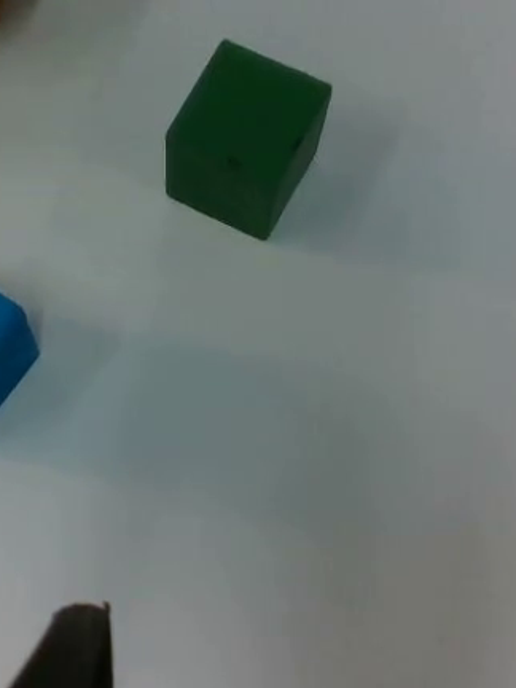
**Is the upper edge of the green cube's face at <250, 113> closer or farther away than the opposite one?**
Farther away

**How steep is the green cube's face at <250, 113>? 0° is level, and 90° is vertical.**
4°

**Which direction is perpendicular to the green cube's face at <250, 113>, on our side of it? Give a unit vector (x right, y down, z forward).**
[0.02, -0.33, -0.94]

